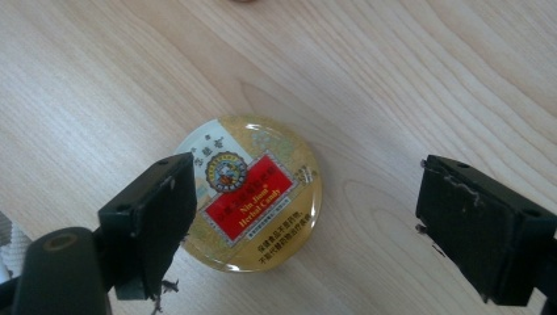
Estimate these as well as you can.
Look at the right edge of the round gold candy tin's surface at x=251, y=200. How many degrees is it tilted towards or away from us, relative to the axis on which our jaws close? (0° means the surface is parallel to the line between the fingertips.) 5 deg away from us.
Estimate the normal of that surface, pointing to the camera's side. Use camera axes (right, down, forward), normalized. (0.09, -0.09, -0.99)
